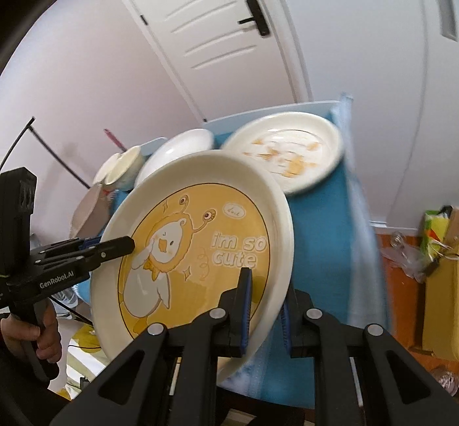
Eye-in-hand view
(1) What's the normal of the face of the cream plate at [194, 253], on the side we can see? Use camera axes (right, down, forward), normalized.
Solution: (-0.40, -0.47, -0.79)
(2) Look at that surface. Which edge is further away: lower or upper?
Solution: Upper.
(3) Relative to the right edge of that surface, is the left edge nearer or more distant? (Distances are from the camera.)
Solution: More distant.
